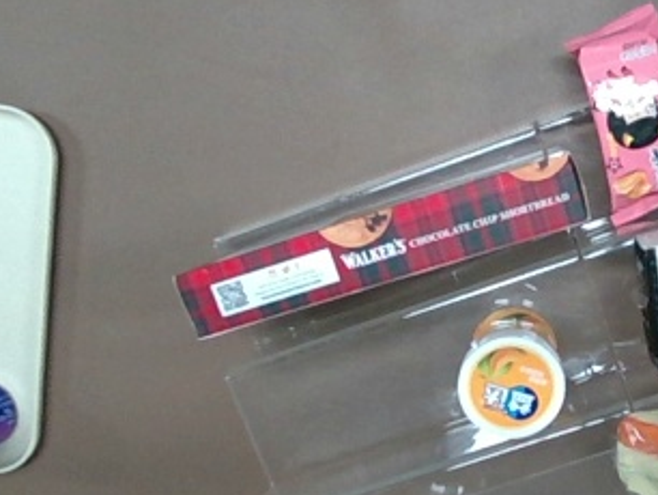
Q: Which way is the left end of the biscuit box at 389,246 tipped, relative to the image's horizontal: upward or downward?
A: Downward.
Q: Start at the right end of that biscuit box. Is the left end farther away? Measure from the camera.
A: Yes.
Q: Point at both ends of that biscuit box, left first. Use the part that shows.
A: 186,309 and 581,187
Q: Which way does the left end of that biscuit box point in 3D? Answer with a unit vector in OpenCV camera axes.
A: [-0.92, 0.30, 0.27]
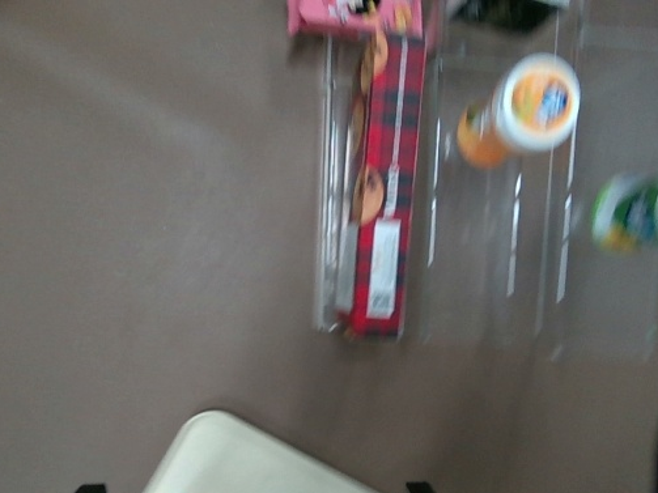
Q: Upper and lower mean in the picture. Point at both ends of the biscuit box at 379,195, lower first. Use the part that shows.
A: 364,337 and 396,32
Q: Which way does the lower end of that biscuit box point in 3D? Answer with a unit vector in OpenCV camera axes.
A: [-0.09, 1.00, -0.03]
